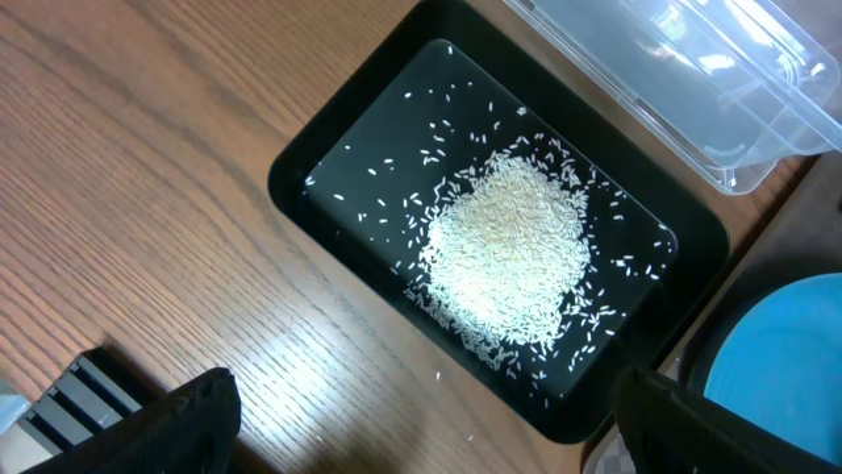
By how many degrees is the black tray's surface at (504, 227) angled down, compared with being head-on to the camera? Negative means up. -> -5
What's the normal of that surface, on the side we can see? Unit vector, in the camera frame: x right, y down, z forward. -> (0.04, -0.07, -1.00)
